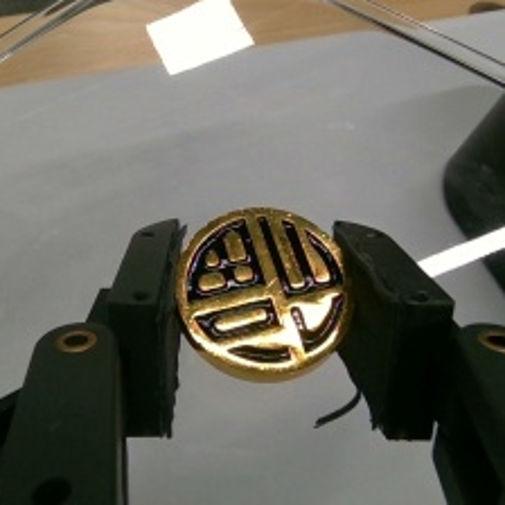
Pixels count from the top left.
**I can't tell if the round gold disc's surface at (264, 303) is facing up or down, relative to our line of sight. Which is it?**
up

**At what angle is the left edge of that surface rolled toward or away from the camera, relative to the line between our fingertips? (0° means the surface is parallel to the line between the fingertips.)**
1 deg away

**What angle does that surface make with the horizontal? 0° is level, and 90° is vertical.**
8 deg

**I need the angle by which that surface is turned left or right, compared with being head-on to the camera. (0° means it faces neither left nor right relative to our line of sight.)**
4 deg right

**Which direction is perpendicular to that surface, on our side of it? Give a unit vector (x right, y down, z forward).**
(0.05, -0.53, -0.85)

